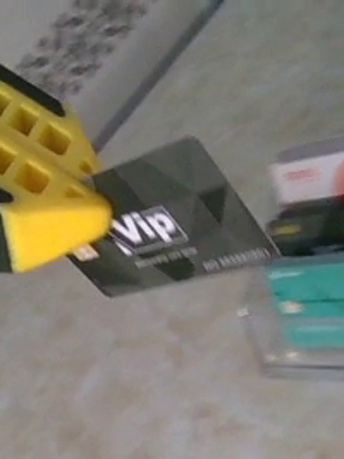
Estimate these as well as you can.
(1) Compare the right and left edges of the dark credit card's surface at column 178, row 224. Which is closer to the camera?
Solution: Right
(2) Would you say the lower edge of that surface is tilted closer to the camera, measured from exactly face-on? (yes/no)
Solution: No
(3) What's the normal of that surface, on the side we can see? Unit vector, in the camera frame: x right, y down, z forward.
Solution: x=-0.34, y=0.67, z=-0.66
